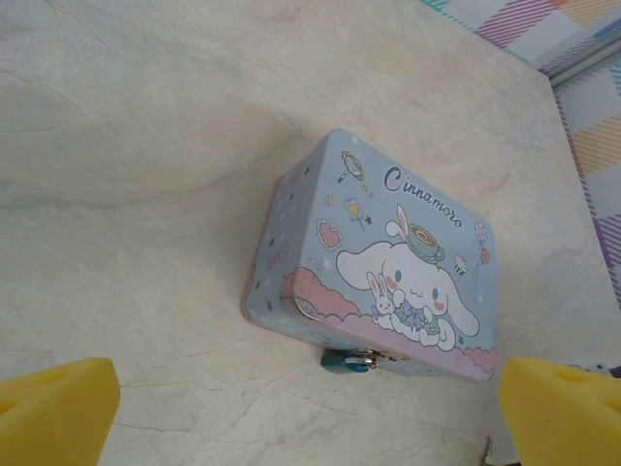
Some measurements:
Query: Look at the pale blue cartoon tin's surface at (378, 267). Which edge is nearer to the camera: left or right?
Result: The left edge.
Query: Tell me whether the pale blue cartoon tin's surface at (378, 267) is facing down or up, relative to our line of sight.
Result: Up.
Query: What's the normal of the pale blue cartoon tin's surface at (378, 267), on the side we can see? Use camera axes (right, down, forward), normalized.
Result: (0.54, -0.27, -0.80)
